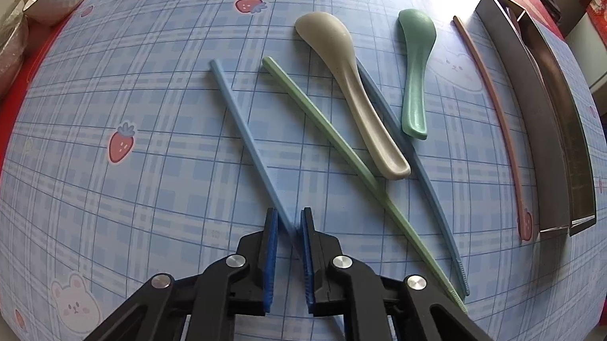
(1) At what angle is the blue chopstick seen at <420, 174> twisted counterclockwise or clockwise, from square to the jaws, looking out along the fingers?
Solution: 28° counterclockwise
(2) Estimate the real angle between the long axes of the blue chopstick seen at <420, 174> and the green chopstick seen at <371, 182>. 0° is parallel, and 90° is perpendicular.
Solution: 13°
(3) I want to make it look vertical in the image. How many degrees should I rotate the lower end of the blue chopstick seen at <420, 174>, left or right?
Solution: turn it 26° left
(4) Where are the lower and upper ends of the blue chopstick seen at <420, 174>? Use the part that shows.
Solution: <468, 295> and <352, 61>
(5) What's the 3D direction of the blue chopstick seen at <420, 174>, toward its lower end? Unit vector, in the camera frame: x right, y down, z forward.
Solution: (0.41, 0.89, -0.21)
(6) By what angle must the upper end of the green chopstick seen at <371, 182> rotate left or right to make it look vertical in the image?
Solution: turn it 38° right
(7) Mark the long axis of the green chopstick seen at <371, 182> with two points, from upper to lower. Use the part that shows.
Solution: <263, 57> and <464, 313>
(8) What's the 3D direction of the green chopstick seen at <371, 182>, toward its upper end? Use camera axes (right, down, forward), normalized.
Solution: (-0.60, -0.78, 0.18)
